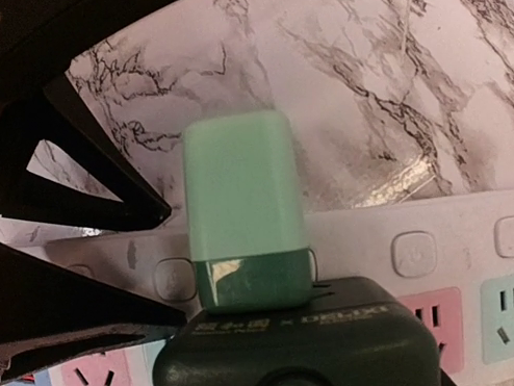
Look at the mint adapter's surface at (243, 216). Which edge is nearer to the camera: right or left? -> the right edge
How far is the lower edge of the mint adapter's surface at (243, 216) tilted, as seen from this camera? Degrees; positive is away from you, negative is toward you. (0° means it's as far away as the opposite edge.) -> -2
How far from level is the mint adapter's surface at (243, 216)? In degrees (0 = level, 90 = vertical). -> 1°
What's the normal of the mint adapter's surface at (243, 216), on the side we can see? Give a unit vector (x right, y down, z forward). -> (-0.11, -0.10, -0.99)
